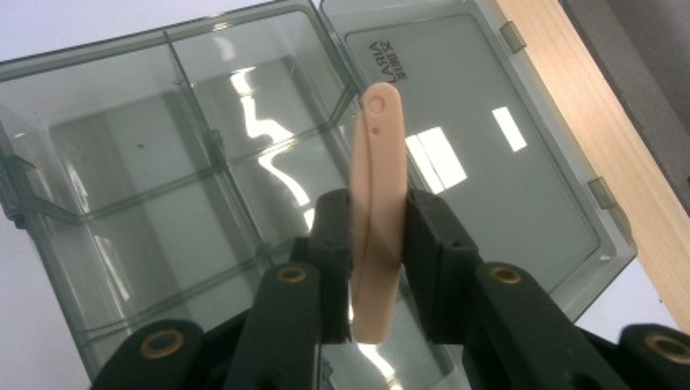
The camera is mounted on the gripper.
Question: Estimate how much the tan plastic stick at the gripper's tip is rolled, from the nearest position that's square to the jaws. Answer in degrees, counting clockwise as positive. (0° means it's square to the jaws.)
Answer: 0

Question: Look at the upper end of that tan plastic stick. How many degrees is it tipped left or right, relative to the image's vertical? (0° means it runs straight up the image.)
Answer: 3 degrees right

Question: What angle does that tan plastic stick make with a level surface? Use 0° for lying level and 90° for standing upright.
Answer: 29 degrees

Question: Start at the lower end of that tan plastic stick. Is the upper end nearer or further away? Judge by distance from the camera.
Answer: Nearer

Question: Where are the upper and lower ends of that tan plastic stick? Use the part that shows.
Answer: [383, 83] and [372, 343]

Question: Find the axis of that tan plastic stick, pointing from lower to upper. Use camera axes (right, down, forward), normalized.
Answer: x=0.02, y=-0.96, z=-0.28

